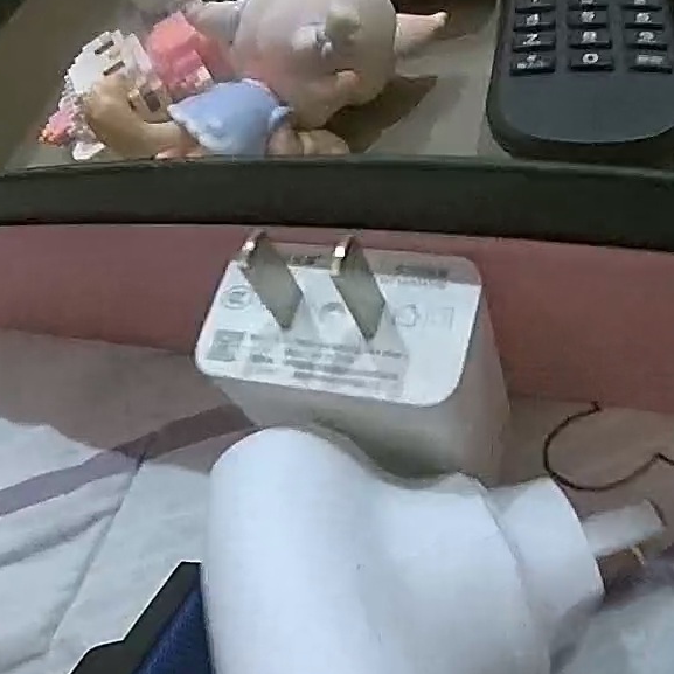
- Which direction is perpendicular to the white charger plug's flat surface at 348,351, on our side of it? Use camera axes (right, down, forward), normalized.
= (-0.31, -0.42, -0.85)
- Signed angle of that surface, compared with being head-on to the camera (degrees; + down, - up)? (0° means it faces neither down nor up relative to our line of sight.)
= -25
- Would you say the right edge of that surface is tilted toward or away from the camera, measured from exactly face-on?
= Toward
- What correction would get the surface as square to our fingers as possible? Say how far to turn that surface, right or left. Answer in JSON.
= {"turn": "right", "degrees": 10}
